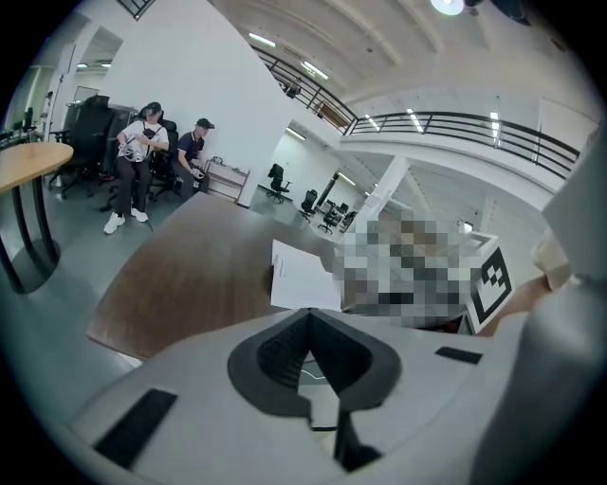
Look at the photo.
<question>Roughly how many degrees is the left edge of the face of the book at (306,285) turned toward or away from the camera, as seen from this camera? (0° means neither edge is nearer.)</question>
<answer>33° toward</answer>
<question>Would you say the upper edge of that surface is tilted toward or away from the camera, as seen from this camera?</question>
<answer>away</answer>
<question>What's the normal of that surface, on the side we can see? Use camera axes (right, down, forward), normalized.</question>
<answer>(0.51, -0.49, -0.71)</answer>
